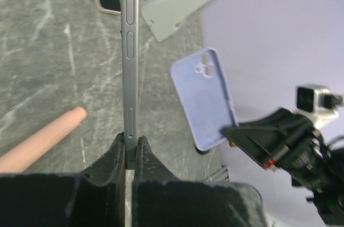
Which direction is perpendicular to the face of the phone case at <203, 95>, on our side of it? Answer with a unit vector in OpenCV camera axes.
[0.23, 0.28, -0.93]
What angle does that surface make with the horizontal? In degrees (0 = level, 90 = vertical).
47°.
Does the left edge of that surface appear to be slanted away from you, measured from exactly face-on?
No.
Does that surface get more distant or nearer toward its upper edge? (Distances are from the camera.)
Nearer.
